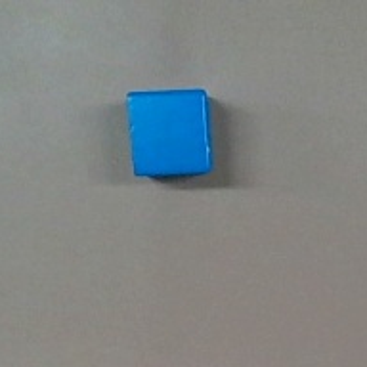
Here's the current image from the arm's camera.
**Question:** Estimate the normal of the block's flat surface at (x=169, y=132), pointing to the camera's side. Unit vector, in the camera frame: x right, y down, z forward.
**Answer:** (-0.13, -0.01, -0.99)

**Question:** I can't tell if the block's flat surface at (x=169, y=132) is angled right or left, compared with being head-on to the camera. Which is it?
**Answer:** left

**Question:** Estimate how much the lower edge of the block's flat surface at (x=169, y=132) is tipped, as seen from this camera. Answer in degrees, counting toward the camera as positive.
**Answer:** 4

